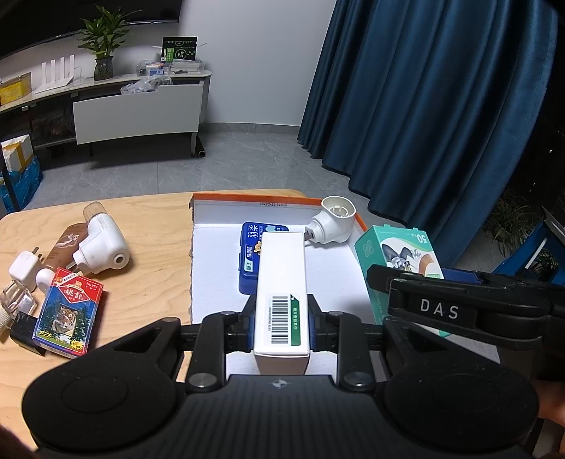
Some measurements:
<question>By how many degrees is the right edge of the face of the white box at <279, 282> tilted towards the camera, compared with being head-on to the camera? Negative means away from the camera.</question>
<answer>3</answer>
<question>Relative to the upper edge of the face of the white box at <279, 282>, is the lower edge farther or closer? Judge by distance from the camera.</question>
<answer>Closer</answer>
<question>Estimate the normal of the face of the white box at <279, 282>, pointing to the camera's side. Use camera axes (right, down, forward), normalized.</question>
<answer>x=-0.03, y=-0.72, z=-0.69</answer>
